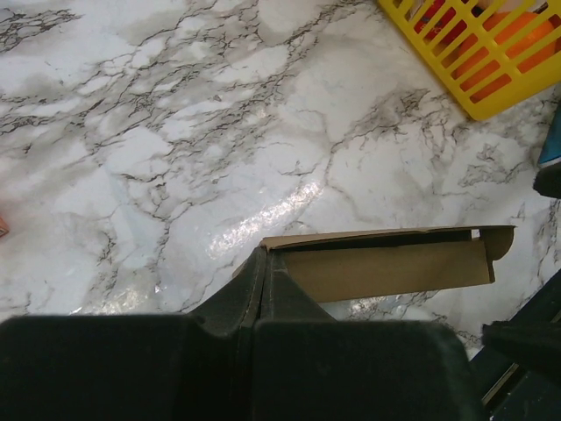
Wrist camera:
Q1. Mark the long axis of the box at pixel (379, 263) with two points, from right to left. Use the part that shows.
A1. (519, 257) and (260, 268)

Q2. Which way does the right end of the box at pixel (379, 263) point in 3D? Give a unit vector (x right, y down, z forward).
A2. x=0.96, y=0.01, z=0.28

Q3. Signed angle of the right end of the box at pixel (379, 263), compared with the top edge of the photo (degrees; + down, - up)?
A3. -2

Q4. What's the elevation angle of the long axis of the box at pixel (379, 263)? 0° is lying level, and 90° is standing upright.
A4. 1 degree

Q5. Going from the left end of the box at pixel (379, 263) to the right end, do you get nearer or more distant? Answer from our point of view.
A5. More distant

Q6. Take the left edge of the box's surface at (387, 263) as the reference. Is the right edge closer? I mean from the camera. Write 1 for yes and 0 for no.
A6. 0

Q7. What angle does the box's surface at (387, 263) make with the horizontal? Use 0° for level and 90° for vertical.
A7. 12 degrees

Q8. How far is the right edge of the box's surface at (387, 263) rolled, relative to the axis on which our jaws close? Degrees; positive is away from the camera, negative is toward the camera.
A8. 17

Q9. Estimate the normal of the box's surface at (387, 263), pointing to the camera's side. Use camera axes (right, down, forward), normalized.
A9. x=0.27, y=-0.10, z=-0.96

